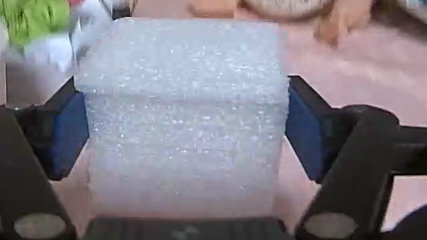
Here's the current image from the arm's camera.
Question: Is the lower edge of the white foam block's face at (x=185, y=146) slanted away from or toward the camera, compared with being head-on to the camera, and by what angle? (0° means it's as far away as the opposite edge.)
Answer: Away from the camera by 29 degrees.

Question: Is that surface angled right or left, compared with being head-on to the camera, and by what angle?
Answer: Left by 4 degrees.

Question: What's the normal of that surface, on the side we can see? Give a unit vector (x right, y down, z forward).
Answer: [-0.01, 0.43, -0.90]

